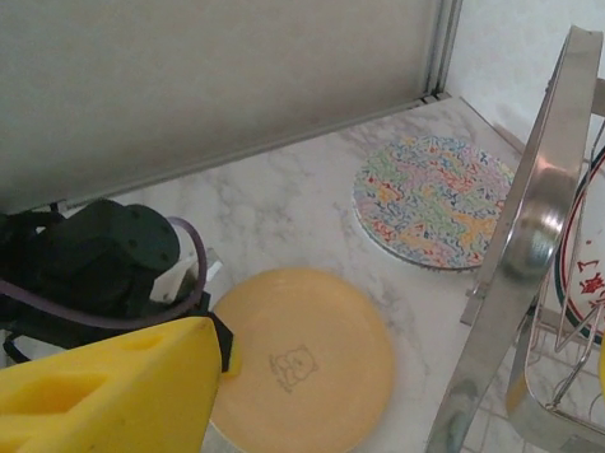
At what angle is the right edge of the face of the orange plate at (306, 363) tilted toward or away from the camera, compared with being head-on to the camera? 1 deg toward.
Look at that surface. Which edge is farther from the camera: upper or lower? Upper.
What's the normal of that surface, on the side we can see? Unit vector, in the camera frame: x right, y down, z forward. x=-0.01, y=-0.65, z=-0.76
